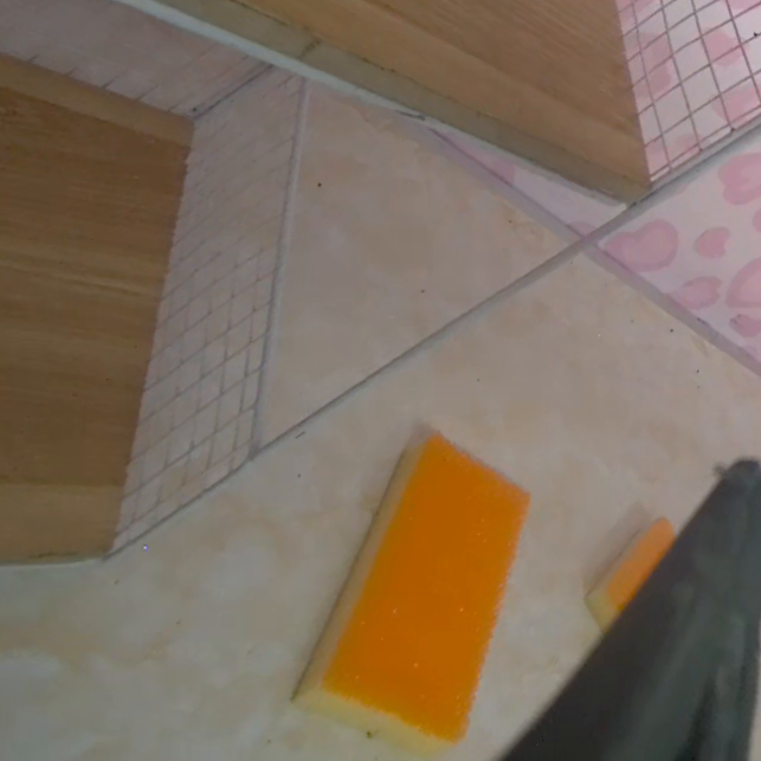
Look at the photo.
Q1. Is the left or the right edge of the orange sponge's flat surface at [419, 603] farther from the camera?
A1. right

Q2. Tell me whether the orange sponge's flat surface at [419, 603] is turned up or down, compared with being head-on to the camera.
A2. up

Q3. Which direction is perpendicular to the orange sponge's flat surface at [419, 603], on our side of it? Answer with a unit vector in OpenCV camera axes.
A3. x=0.57, y=-0.38, z=-0.72

